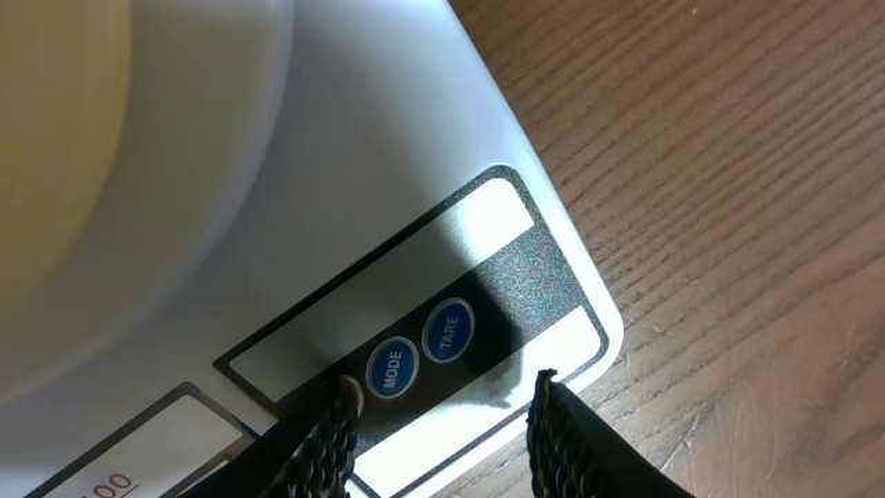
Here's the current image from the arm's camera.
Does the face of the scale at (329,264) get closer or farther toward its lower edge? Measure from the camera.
Farther.

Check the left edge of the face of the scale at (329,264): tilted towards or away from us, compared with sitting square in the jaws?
Towards us.

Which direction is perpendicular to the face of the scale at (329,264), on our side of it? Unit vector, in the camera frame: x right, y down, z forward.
x=0.23, y=0.31, z=-0.92

